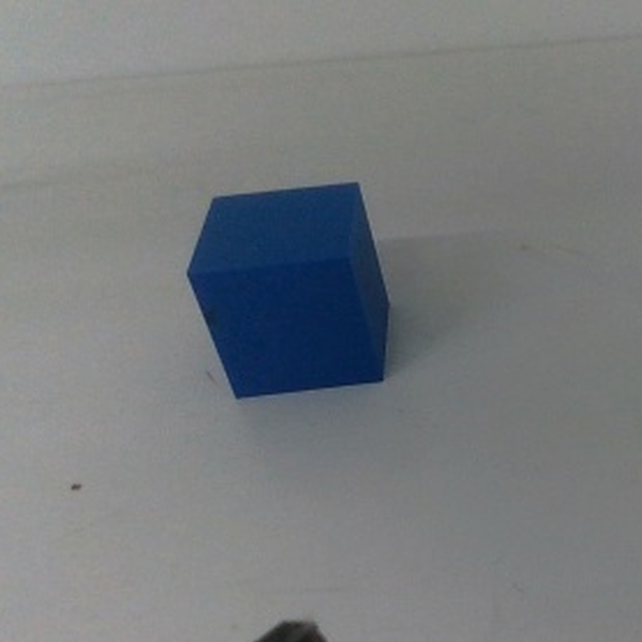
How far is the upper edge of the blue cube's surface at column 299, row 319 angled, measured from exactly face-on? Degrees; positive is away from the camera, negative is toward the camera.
-36
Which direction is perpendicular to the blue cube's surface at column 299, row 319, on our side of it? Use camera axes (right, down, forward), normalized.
[-0.07, 0.59, -0.81]
